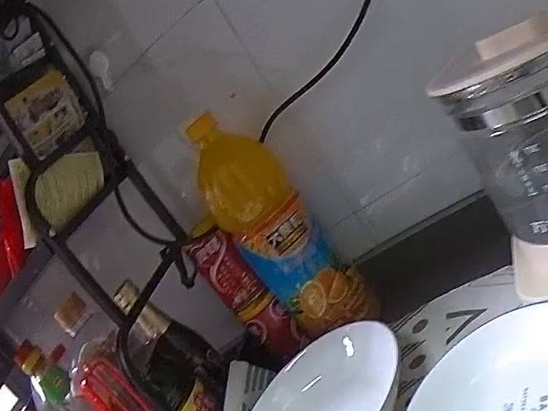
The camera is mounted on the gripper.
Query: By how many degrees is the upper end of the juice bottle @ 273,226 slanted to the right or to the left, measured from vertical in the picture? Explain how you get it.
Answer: Ends: upper 199,114; lower 354,335
Result: 35 degrees to the left.
